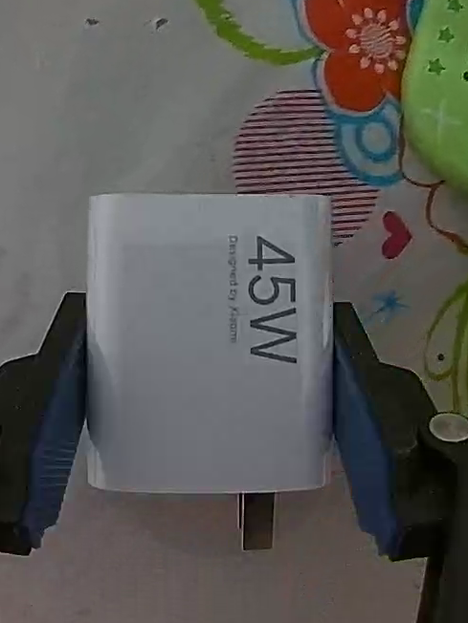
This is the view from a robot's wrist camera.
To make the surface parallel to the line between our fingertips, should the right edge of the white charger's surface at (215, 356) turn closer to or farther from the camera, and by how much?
Turn it farther from the camera by 1 deg.
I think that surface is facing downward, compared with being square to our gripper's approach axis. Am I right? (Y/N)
N
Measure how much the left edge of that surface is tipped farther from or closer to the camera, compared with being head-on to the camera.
Closer by 1 deg.
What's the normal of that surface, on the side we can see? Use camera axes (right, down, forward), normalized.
(0.04, 0.00, -1.00)
